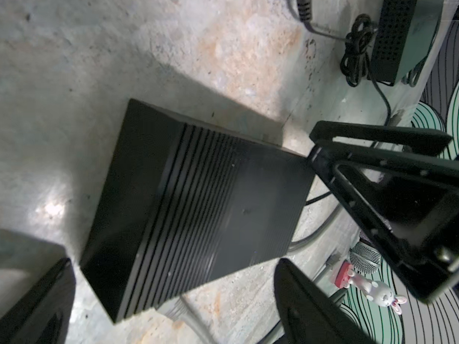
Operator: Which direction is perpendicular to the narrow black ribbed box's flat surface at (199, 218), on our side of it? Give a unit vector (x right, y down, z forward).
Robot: (0.76, 0.37, -0.53)
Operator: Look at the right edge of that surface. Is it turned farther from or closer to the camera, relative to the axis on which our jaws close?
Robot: Farther
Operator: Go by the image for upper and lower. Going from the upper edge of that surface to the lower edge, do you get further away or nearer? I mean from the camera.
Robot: Further away
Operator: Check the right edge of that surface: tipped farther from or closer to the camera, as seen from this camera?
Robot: Farther
